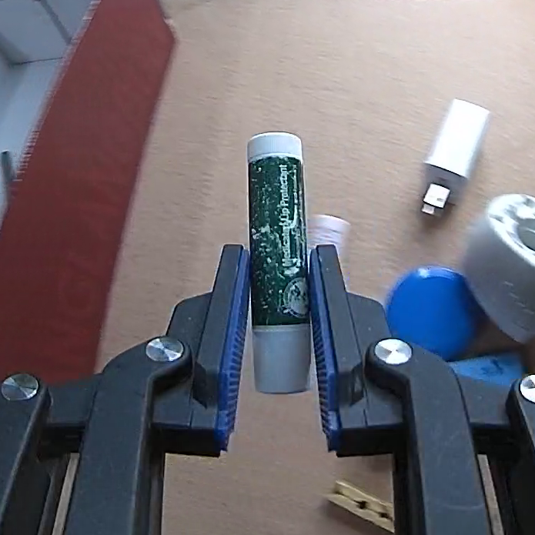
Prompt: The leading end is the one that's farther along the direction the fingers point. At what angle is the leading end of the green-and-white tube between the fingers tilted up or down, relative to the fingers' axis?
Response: up by 58°

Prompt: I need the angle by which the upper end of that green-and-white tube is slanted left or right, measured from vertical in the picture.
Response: left by 1°

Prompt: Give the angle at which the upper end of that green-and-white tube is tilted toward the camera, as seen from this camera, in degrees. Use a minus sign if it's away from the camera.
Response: -2

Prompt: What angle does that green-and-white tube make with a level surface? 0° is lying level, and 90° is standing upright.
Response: 15°

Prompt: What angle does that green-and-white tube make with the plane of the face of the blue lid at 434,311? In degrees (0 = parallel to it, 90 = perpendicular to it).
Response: 14°

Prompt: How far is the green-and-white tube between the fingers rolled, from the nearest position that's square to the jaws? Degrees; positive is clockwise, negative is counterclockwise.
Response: -1

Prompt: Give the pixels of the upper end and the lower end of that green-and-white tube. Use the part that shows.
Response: 277,132 and 281,393

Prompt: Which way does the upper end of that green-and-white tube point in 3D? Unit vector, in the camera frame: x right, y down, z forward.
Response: x=-0.01, y=-1.00, z=0.03

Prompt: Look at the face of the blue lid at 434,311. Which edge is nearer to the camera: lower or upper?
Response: the lower edge

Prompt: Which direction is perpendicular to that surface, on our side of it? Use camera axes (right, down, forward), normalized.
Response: x=-0.20, y=-0.27, z=-0.94

